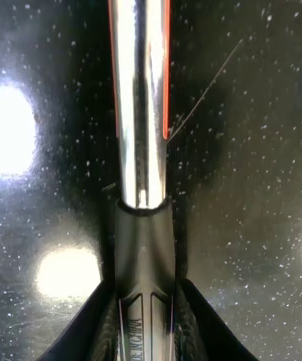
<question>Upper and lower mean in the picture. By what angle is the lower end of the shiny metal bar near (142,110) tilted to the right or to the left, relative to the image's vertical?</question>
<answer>Right by 1°.</answer>
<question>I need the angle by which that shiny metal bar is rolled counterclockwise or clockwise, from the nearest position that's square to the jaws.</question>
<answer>CCW by 2°.</answer>
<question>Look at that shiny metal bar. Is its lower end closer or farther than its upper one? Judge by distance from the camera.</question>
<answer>Farther.</answer>
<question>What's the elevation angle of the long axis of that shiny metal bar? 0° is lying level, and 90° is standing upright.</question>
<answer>1°.</answer>
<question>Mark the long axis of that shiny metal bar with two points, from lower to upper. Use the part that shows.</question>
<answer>(144,209) and (139,0)</answer>
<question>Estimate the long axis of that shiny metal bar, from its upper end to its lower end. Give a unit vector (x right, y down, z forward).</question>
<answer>(0.01, 0.89, 0.47)</answer>
